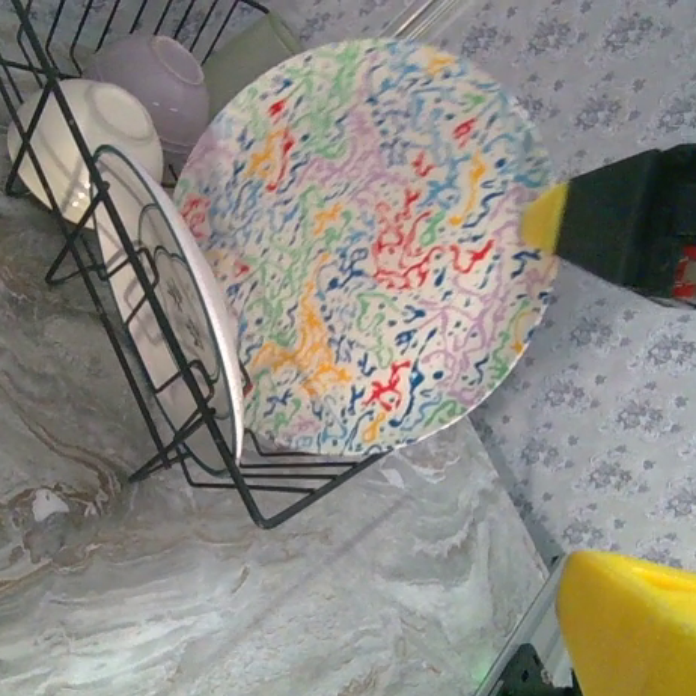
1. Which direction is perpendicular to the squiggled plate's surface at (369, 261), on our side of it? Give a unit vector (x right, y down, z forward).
[-0.38, -0.06, -0.92]
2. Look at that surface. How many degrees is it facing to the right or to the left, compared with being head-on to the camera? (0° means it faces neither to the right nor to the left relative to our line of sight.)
21 degrees left
